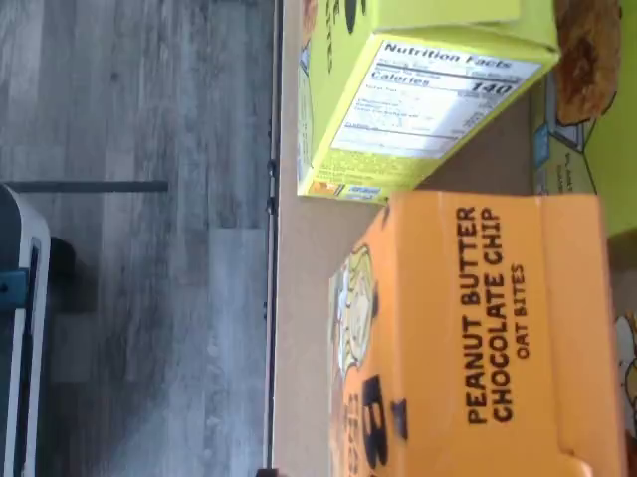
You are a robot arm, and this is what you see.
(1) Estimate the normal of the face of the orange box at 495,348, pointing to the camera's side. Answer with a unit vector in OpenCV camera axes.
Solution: [0.06, -0.21, -0.98]
